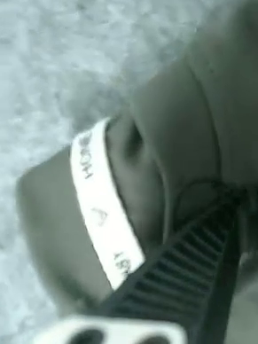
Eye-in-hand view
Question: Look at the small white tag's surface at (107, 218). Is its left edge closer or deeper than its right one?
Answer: deeper

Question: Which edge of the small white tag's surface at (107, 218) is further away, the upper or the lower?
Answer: lower

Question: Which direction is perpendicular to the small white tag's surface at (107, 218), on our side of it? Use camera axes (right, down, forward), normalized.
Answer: (-0.51, 0.12, -0.85)

